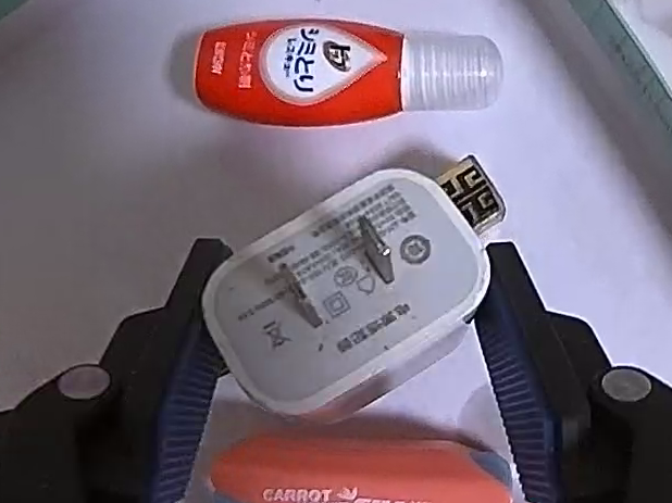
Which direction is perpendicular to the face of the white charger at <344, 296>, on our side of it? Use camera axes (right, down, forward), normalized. (-0.01, -0.18, -0.98)
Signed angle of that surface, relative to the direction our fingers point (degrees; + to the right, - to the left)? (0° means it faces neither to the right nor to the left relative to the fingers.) 0
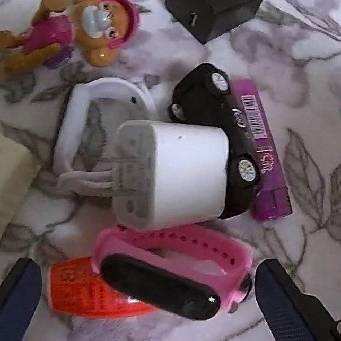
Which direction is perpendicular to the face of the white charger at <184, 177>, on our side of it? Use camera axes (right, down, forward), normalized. (0.65, 0.07, -0.76)
